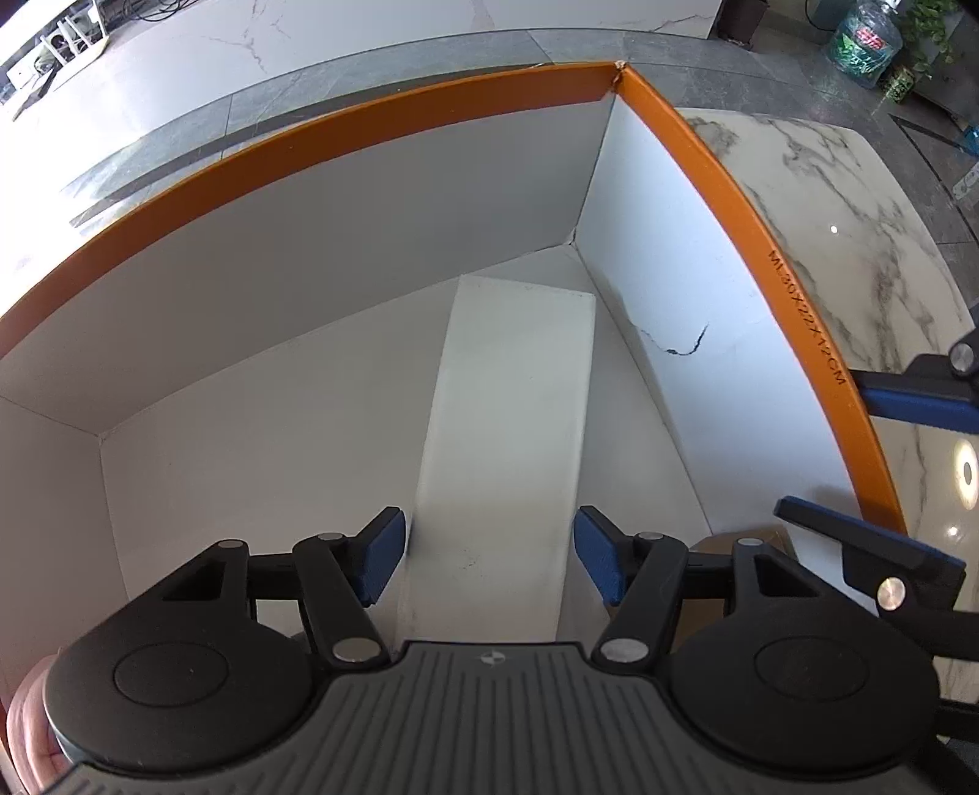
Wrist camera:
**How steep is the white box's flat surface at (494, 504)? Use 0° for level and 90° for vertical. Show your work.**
Normal (right, down, forward): (0.03, -0.30, -0.95)
Up: (0.04, -0.30, -0.95)
Result: 1°

